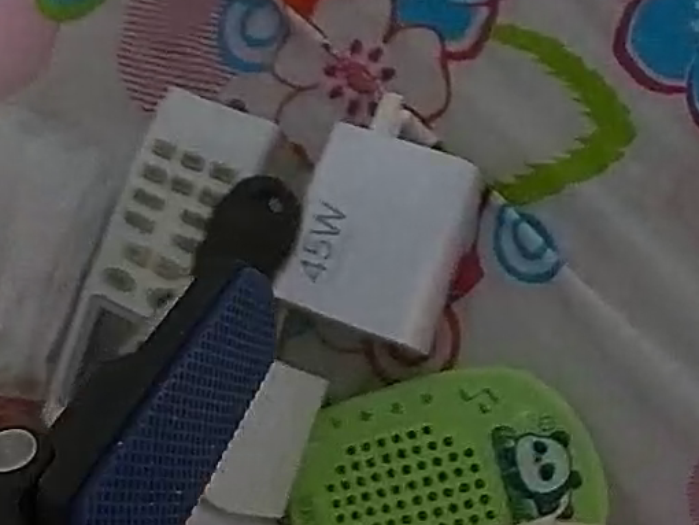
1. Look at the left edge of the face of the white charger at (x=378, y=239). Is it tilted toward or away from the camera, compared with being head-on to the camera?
away from the camera
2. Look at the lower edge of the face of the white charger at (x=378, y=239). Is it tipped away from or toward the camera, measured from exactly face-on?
toward the camera
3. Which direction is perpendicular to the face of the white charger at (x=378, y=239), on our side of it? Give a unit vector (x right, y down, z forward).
[-0.23, -0.20, -0.95]
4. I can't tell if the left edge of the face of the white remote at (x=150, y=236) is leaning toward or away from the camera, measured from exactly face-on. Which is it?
away from the camera
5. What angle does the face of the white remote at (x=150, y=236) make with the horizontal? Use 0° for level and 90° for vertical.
0°
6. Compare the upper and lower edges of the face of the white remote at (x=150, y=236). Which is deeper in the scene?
the upper edge
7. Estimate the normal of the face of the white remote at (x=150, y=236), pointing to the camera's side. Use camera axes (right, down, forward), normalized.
[-0.30, -0.20, -0.93]
